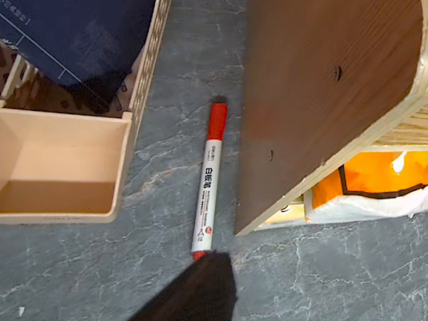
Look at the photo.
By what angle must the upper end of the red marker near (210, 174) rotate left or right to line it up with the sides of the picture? Turn it 7 degrees left.
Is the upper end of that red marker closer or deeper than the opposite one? Deeper.
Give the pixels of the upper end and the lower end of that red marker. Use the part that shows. (219, 98) and (200, 257)
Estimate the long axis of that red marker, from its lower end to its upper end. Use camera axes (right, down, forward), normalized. (0.06, -0.97, 0.24)
